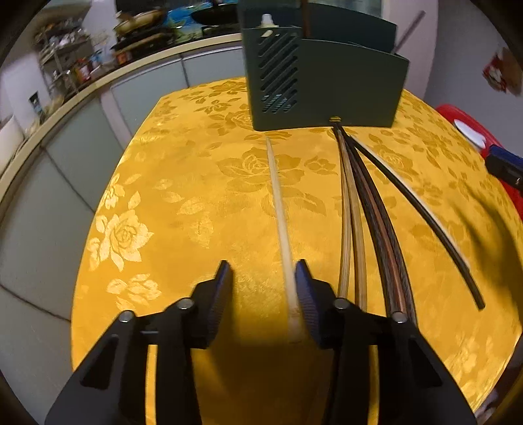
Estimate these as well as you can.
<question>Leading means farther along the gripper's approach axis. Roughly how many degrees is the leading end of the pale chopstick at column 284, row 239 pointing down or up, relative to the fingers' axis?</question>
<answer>Up by 39 degrees</answer>
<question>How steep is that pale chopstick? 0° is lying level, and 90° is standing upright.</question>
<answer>0 degrees</answer>
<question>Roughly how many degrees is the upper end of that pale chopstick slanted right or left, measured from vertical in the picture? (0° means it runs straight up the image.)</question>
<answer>Left by 8 degrees</answer>
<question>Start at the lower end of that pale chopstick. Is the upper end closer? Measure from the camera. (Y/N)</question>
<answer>N</answer>
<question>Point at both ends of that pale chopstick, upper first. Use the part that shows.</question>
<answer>column 267, row 136 and column 296, row 341</answer>
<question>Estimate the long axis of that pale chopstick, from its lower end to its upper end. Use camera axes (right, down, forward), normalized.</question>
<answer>[-0.07, -0.80, 0.60]</answer>
